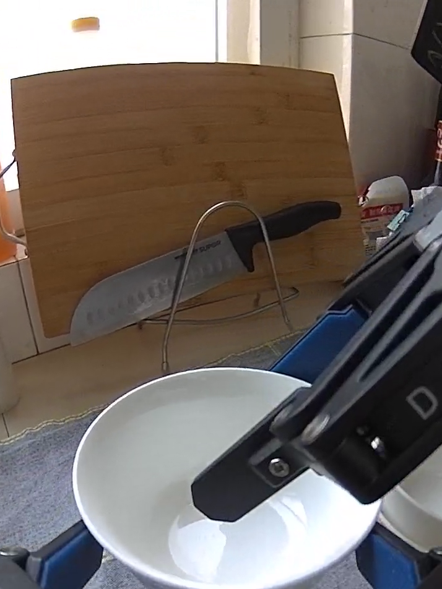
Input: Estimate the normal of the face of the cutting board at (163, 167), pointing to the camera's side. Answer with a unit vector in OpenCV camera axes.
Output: [0.39, -0.01, -0.92]
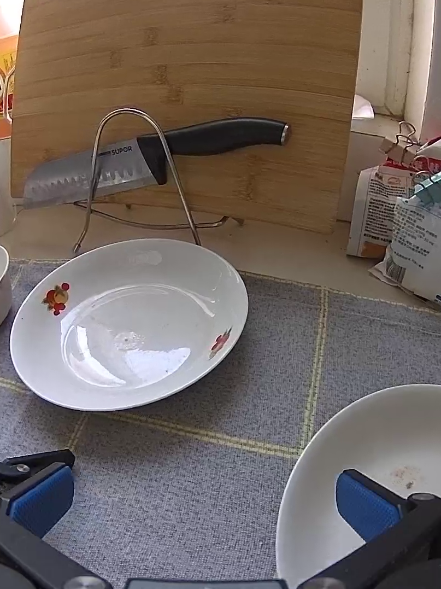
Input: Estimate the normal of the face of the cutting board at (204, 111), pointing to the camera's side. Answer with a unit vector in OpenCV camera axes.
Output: [-0.34, 0.28, -0.90]
